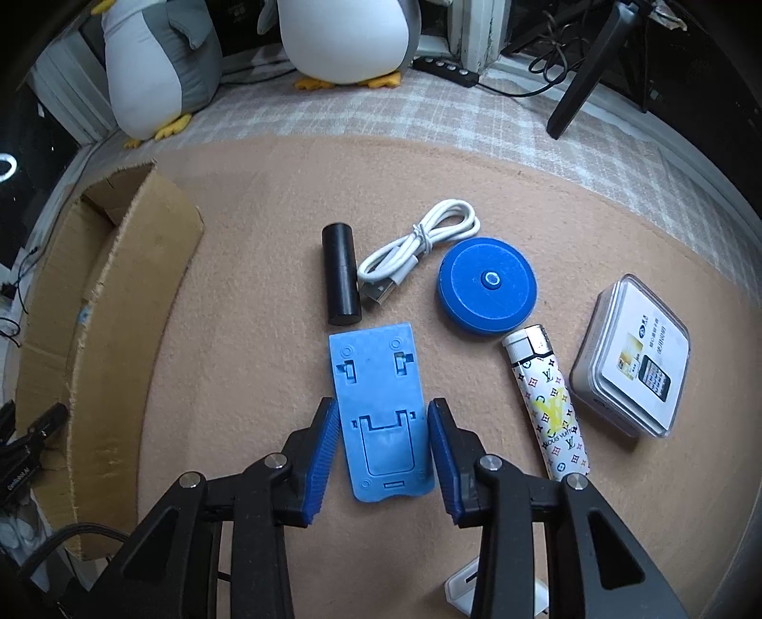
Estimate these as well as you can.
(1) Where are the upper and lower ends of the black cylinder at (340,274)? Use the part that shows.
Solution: (338,222) and (343,325)
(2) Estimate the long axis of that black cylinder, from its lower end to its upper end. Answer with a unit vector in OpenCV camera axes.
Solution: (-0.10, -0.95, 0.29)
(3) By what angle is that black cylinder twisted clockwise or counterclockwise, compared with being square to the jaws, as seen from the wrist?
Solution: counterclockwise by 7 degrees
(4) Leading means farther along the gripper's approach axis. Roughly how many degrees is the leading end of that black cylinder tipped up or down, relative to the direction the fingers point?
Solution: up by 62 degrees
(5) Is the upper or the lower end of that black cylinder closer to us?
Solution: the lower end
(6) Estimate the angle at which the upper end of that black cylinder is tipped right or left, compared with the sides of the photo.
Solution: left by 3 degrees
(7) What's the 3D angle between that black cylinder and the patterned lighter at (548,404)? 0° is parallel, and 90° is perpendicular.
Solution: 13 degrees
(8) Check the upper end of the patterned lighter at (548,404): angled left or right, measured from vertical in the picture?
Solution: left
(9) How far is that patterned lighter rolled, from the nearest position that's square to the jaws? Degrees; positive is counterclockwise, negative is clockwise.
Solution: 21
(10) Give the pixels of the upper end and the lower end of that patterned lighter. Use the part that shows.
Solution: (519,328) and (569,481)
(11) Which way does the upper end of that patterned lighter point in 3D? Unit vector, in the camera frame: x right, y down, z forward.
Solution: (-0.31, -0.89, 0.34)
